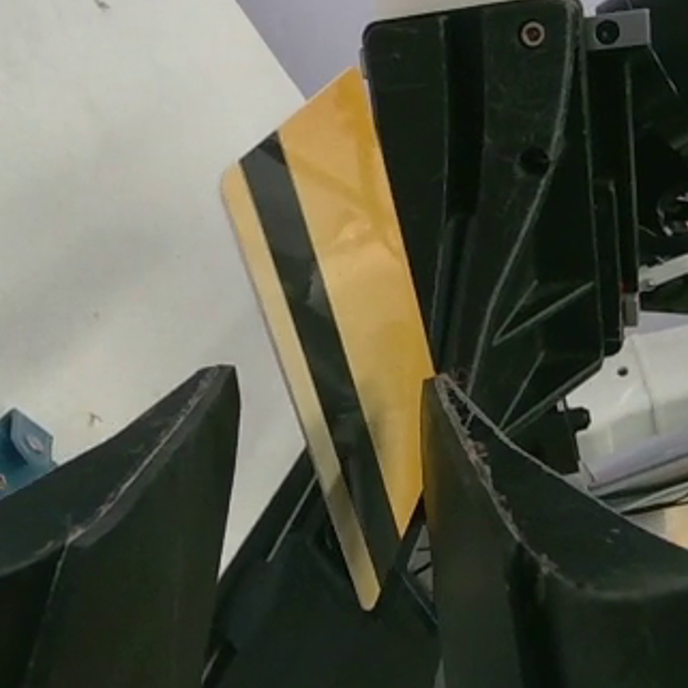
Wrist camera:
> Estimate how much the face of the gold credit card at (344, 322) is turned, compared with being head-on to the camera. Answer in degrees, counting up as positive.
1
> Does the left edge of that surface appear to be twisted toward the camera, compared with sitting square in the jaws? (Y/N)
Y
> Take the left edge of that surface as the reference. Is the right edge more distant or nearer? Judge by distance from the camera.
more distant
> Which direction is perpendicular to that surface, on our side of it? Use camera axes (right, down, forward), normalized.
[0.86, 0.01, -0.50]
